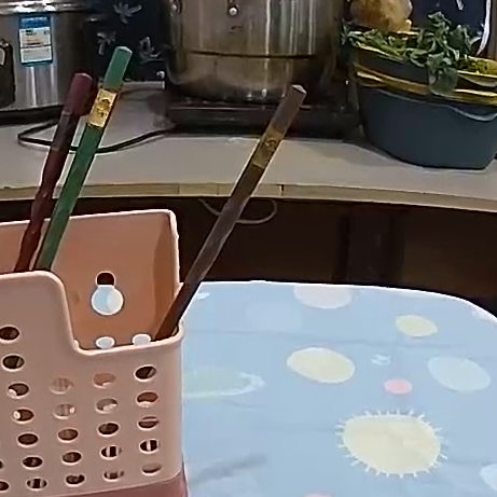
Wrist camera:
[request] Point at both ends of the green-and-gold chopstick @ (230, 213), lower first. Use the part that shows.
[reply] (159, 340) and (300, 86)
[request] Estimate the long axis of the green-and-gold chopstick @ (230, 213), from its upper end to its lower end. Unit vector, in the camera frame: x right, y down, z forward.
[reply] x=-0.49, y=0.85, z=0.18
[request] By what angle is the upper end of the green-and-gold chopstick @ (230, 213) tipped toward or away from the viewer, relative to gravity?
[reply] 10° away.
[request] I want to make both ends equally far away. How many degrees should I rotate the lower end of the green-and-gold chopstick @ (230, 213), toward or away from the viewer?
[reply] Turn it 9° toward the viewer.
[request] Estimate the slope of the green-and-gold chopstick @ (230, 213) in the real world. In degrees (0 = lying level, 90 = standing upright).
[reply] 60°.
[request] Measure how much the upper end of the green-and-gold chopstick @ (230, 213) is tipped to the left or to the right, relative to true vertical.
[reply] 28° right.
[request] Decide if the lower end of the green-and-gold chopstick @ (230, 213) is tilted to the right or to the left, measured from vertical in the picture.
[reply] Left.
